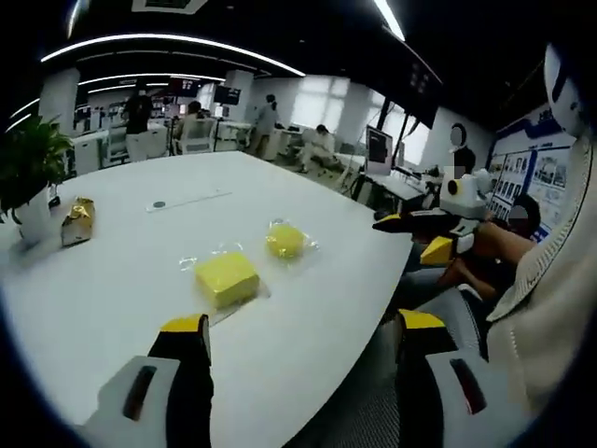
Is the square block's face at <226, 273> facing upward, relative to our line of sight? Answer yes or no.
yes
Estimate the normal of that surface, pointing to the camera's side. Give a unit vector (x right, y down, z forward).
[0.23, -0.85, -0.48]
